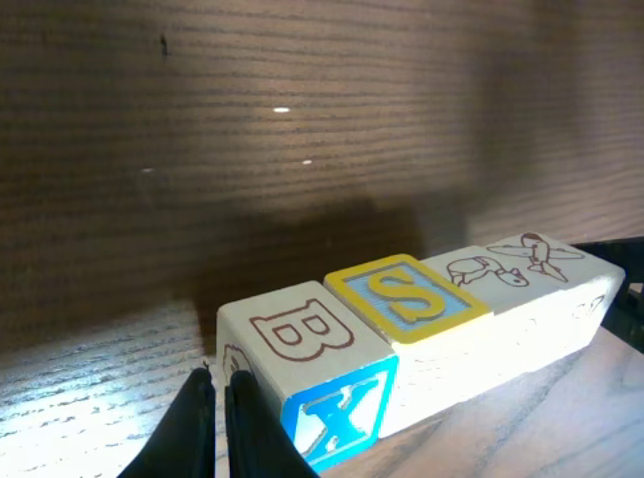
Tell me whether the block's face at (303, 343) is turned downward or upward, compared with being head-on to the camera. up
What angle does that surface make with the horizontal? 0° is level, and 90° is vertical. 69°
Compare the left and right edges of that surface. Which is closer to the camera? left
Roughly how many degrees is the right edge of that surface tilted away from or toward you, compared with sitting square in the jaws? 0°
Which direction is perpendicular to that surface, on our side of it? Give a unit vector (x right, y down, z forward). [0.12, -0.86, -0.50]
